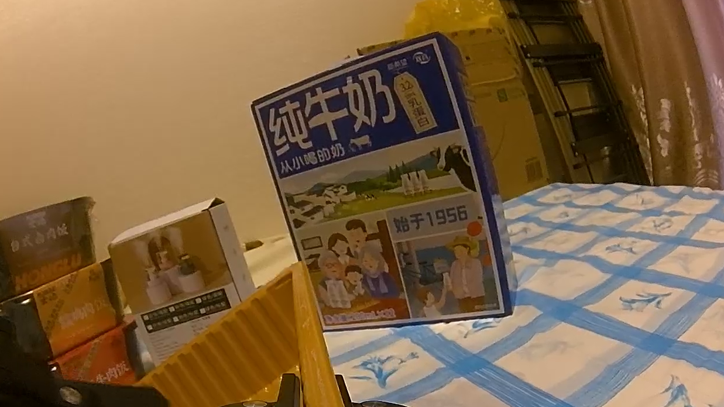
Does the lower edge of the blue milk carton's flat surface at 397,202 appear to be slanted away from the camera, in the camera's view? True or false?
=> true
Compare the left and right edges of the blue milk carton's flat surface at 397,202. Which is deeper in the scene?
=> the left edge
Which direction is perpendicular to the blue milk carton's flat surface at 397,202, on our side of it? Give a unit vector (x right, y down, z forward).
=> (-0.38, 0.19, -0.91)
